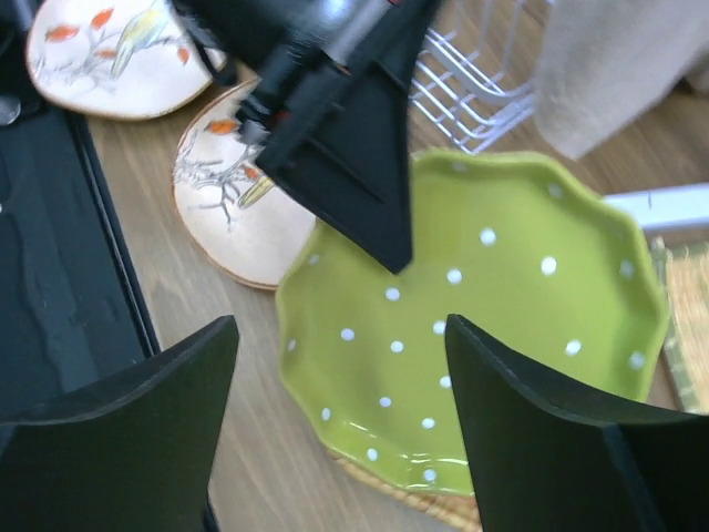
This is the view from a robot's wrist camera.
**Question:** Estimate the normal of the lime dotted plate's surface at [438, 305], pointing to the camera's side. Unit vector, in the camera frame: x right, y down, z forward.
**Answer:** [-0.07, 0.27, -0.96]

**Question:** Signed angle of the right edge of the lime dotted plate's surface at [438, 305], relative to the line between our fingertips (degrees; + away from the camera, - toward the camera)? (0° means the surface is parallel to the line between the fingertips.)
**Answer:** -4

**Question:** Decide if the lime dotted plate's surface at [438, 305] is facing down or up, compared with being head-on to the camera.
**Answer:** down

